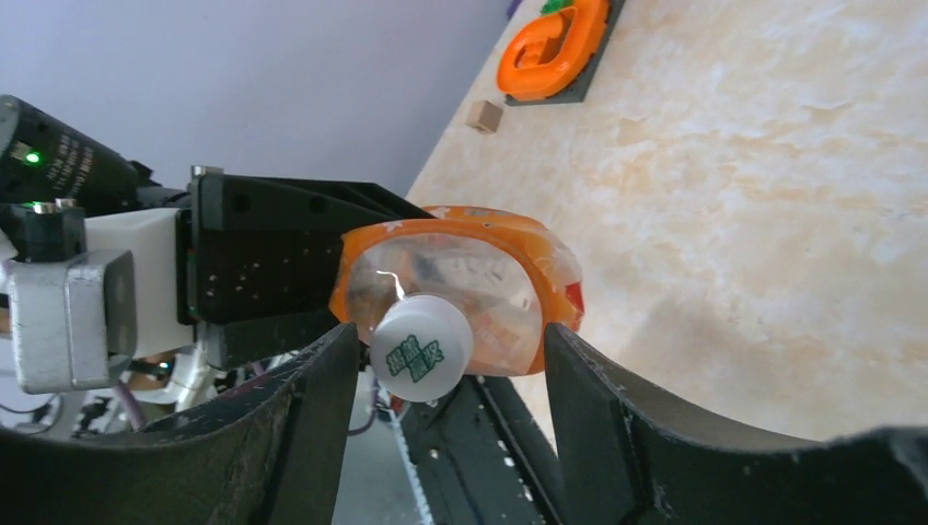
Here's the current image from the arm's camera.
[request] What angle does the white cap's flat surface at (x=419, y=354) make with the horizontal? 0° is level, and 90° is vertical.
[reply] 54°.
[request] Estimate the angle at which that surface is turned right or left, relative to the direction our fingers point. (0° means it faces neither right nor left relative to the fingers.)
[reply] 7° left.
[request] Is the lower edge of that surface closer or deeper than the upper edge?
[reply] Deeper.
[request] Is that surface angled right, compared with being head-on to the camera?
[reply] No.
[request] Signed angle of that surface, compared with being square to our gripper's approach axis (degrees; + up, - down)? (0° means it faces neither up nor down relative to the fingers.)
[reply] 43
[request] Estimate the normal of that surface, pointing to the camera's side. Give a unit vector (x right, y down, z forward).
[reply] [-0.09, 0.12, -0.99]
